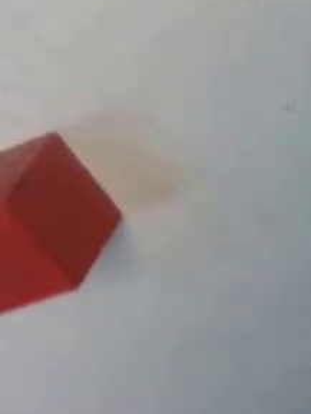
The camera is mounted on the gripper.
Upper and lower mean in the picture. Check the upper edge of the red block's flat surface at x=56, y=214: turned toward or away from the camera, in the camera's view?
Away

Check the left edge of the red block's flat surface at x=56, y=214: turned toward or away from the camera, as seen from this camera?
Toward

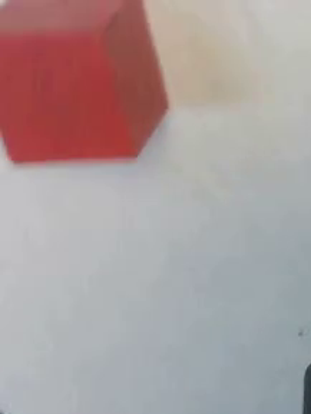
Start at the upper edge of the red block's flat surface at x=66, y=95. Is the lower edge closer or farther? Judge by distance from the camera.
Farther

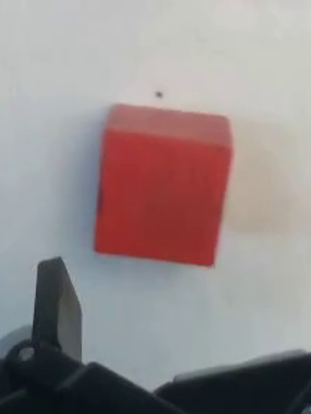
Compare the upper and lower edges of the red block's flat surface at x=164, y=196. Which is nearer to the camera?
Upper

